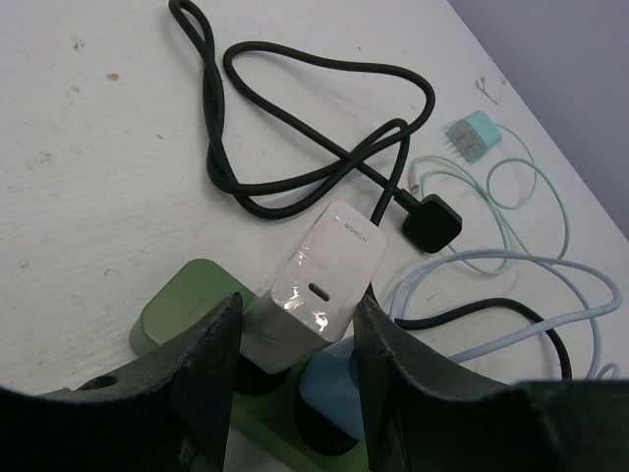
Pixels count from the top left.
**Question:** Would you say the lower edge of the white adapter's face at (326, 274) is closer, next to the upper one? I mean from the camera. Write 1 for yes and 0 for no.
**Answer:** 1

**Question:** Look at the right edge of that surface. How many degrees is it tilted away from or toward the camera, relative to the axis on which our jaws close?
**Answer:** 23 deg away

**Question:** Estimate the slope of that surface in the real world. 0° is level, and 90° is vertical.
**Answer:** 5 deg

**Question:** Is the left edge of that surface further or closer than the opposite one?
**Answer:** Closer

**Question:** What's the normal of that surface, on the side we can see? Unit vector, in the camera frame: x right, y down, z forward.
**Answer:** [0.39, -0.47, -0.79]

